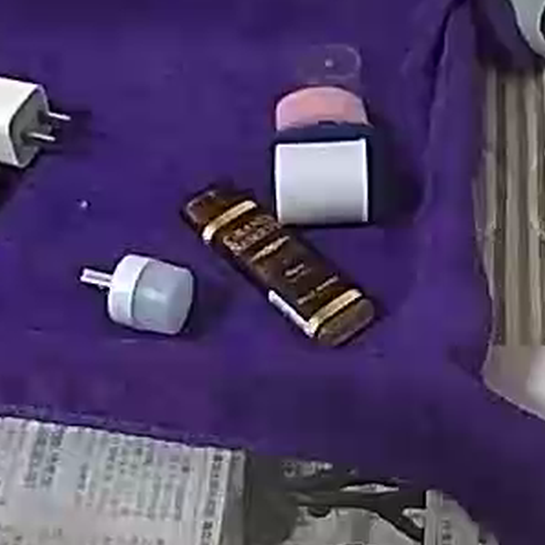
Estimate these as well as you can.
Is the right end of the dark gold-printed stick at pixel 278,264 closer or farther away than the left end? closer
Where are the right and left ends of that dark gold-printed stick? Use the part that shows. 361,338 and 195,190
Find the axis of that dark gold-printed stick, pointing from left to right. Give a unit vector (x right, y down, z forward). [0.63, 0.56, -0.54]
